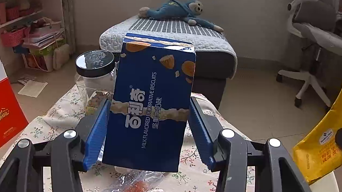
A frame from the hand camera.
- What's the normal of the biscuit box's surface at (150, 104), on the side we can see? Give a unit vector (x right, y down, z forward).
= (0.18, 0.01, -0.98)
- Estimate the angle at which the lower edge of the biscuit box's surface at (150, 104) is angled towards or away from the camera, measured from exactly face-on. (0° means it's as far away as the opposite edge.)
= 3° away.
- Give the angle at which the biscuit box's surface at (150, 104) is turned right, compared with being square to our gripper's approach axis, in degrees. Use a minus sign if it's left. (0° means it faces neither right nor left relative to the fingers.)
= 2
